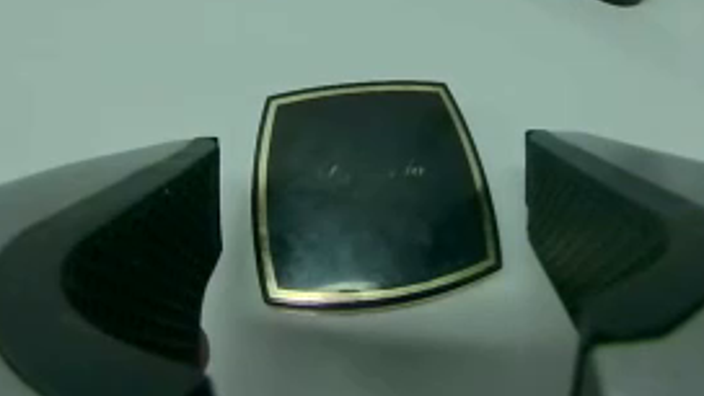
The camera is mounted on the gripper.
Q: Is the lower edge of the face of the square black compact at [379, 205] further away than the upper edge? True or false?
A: False
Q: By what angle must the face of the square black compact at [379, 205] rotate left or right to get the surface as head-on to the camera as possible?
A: Turn it 4 degrees left
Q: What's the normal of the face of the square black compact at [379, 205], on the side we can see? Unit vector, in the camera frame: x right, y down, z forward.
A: [0.02, -0.29, -0.96]
